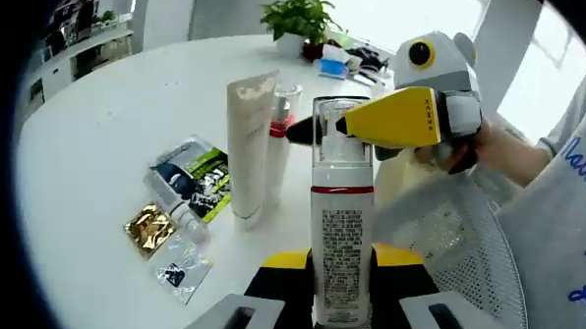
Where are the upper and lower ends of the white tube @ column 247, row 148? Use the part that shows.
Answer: column 255, row 68 and column 248, row 228
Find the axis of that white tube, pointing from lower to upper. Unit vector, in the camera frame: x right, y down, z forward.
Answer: x=0.15, y=-0.77, z=-0.61
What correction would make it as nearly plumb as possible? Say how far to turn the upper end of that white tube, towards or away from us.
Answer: Turn it towards us by 4°
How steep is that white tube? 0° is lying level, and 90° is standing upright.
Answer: 86°
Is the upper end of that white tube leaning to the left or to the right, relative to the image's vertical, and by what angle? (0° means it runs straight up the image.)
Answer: Right by 2°
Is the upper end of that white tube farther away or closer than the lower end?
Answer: Closer
